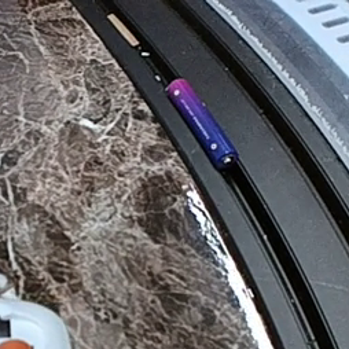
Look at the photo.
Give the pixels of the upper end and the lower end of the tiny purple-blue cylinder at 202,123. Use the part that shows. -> 172,82 and 230,165
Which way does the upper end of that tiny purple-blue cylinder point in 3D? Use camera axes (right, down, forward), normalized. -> [-0.42, -0.75, 0.50]
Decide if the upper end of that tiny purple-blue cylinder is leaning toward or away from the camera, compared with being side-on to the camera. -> Away.
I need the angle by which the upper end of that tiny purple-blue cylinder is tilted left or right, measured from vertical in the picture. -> 35 deg left.
